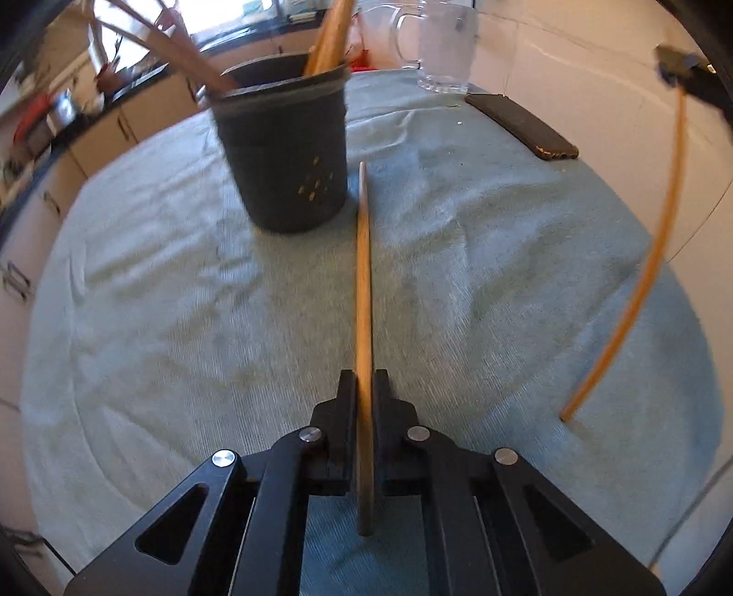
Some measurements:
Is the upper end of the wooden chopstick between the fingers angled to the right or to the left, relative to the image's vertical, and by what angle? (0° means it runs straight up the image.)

0 deg

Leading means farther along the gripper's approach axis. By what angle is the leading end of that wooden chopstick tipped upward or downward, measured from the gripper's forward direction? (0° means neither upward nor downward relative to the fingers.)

45 deg up

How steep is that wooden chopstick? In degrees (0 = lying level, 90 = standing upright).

2 deg

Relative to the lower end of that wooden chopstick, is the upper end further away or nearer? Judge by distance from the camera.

Further away

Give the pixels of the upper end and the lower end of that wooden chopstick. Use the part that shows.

(362, 161) and (365, 535)

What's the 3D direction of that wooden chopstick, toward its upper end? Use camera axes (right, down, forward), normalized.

x=-0.01, y=-0.86, z=0.52

